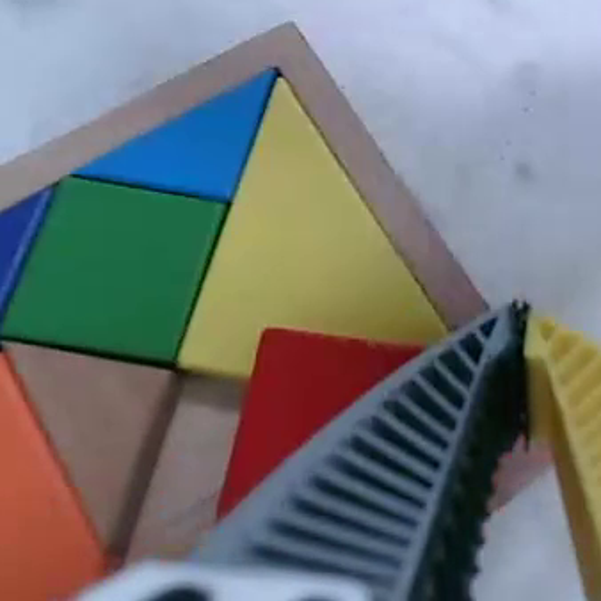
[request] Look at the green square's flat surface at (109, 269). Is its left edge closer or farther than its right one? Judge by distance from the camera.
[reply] farther
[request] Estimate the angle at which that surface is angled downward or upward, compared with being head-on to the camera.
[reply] upward by 17 degrees
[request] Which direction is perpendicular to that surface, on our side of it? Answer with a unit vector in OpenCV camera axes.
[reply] x=-0.20, y=-0.23, z=-0.95
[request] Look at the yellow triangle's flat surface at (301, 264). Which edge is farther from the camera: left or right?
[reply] the left edge
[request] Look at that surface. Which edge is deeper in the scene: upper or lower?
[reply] the upper edge
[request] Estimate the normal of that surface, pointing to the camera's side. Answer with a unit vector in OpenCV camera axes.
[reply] x=-0.14, y=-0.24, z=-0.96
